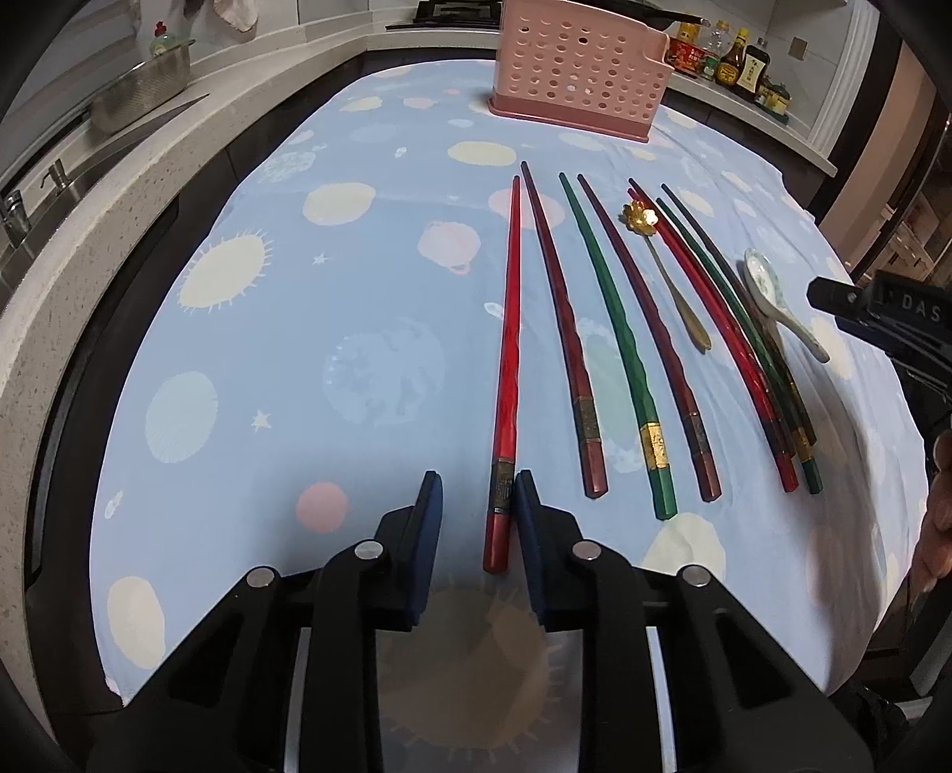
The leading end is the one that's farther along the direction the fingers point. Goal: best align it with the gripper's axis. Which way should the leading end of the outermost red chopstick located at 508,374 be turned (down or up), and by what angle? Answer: Turn it 46 degrees down.
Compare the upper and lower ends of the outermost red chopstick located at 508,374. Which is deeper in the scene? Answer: Upper.
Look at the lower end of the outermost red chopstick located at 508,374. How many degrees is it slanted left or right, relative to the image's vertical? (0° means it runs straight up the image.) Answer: 3 degrees left.
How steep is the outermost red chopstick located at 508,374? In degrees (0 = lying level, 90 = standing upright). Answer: 0 degrees.
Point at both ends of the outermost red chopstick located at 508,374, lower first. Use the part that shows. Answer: 494,573 and 516,175
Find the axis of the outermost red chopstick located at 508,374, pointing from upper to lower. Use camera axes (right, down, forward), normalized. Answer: x=-0.09, y=0.87, z=-0.48
